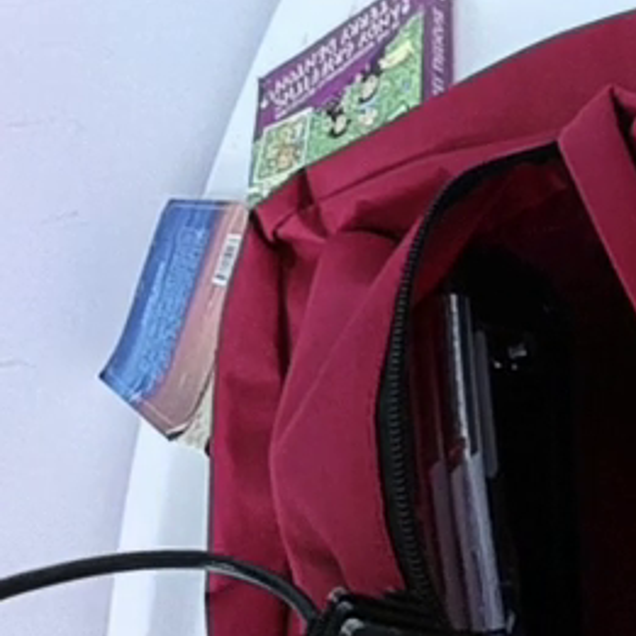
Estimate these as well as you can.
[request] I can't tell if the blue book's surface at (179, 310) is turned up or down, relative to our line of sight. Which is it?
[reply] Up.
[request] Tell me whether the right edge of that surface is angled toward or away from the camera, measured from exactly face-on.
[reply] Toward the camera.
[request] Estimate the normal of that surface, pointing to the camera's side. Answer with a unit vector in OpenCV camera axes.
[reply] [-0.82, -0.32, -0.48]
